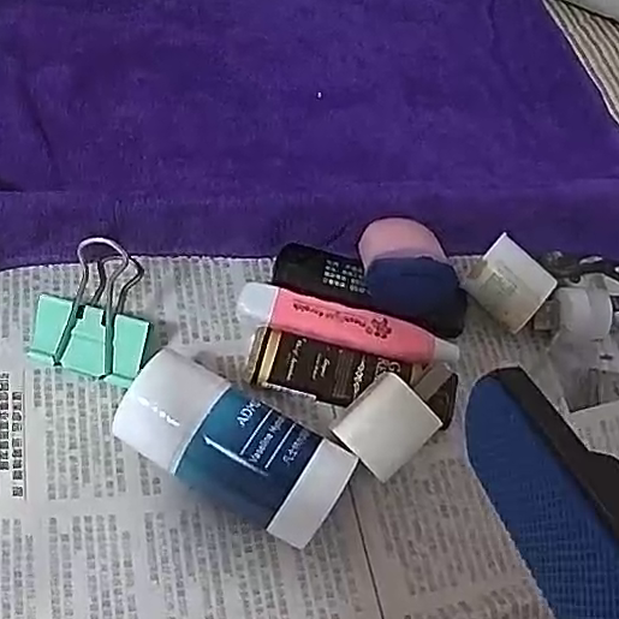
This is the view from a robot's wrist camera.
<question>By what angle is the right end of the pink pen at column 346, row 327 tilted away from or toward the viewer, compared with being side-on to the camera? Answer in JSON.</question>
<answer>{"direction": "away", "degrees": 8}</answer>
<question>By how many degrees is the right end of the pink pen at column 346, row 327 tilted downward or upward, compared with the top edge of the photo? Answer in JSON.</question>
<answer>{"direction": "down", "degrees": 15}</answer>
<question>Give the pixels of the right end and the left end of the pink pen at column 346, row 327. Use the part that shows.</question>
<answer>column 454, row 356 and column 238, row 296</answer>
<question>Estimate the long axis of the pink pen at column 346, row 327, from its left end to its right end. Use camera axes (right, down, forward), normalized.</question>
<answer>x=0.96, y=0.28, z=0.08</answer>
